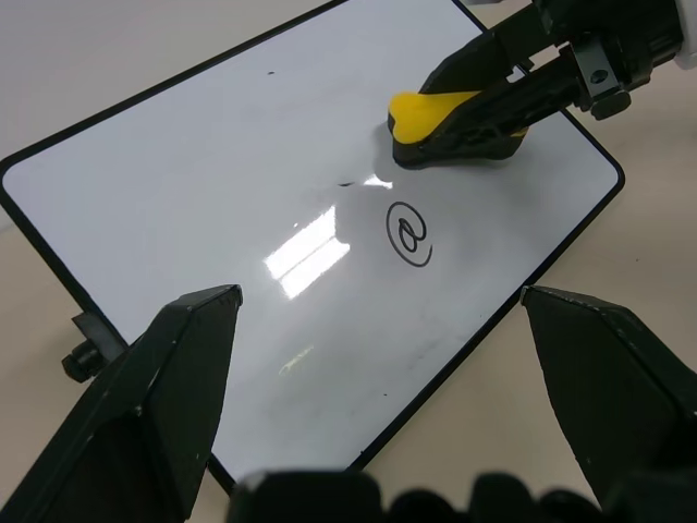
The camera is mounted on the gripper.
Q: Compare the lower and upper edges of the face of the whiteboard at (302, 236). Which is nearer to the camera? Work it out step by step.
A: Normal (right, down, forward): x=0.22, y=-0.34, z=-0.91
Result: the lower edge
